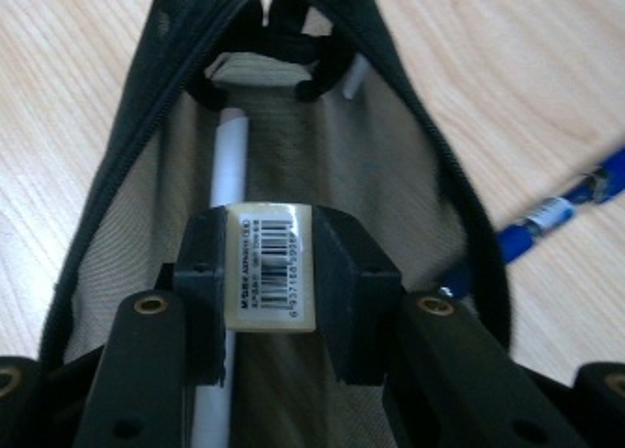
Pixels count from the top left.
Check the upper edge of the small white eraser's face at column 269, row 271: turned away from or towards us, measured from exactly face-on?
Away from us.
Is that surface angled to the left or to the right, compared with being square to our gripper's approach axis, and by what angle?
To the left by 2 deg.
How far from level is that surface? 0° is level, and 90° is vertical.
4 deg.
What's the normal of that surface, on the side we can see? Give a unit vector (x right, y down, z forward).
x=0.18, y=-0.27, z=-0.95
